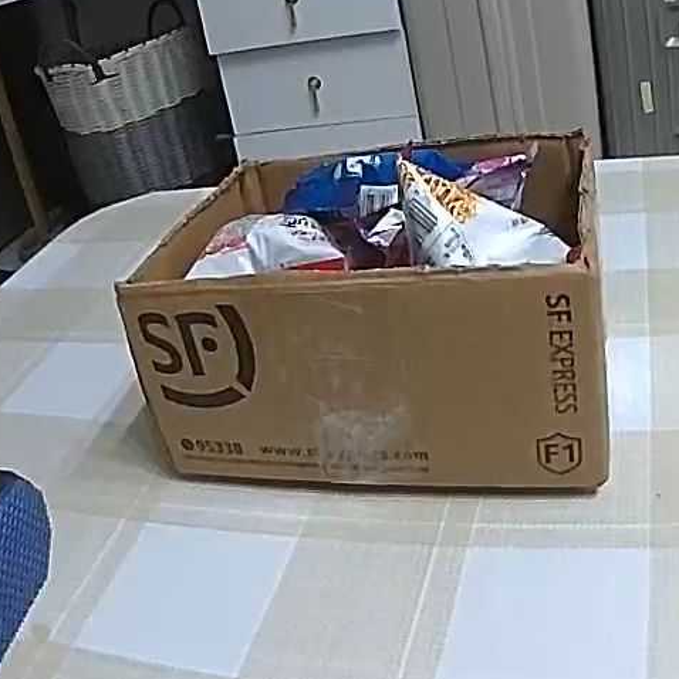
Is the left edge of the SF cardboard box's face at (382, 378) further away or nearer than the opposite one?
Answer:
Further away
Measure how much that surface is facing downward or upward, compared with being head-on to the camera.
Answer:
Down by 36°
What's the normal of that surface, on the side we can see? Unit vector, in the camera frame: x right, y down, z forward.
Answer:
x=-0.27, y=0.53, z=-0.80
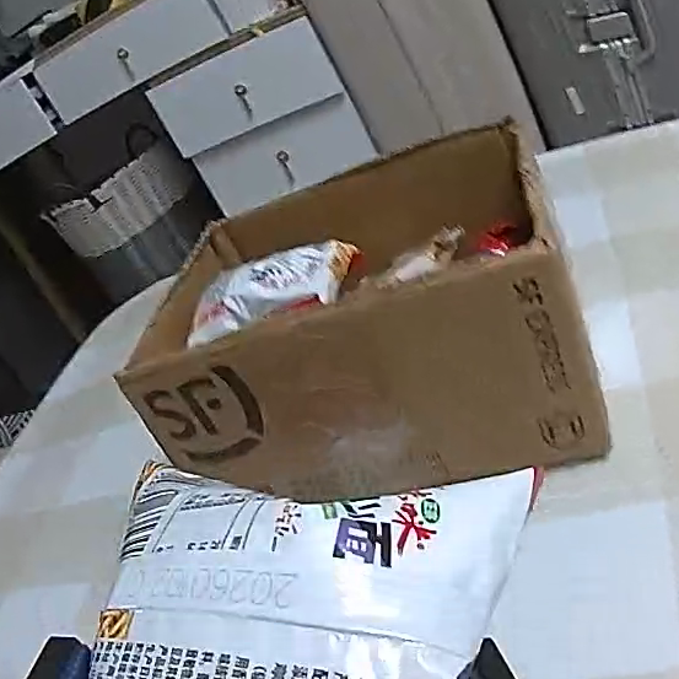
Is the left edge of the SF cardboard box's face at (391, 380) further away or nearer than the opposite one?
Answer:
Further away
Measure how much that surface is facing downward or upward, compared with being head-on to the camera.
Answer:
Down by 37°
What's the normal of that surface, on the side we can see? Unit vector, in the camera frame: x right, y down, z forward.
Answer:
x=-0.17, y=0.56, z=-0.81
